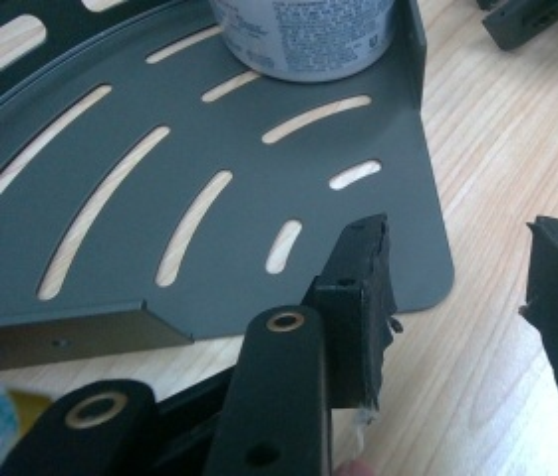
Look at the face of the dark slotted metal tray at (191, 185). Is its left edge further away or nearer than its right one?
Further away
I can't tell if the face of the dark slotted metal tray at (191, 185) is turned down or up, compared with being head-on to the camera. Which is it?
Up
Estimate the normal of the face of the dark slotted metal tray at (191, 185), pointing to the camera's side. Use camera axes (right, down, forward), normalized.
(-0.20, -0.45, -0.87)
